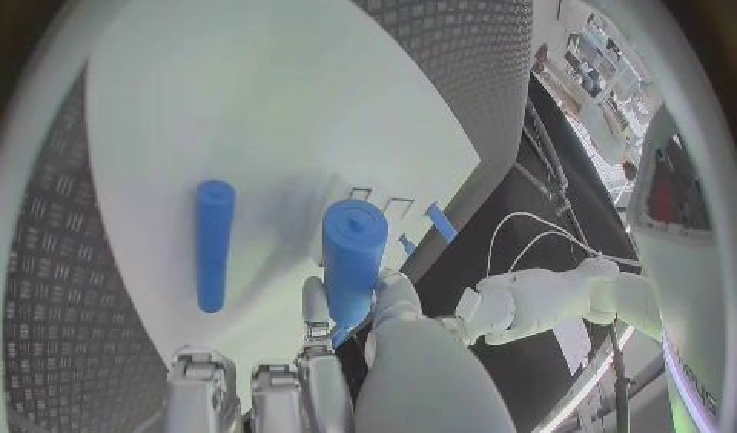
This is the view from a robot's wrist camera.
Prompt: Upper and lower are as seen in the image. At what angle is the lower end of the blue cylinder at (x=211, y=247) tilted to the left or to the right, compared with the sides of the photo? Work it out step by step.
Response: Ends: lower (x=209, y=312); upper (x=218, y=180)
Result: 4° left

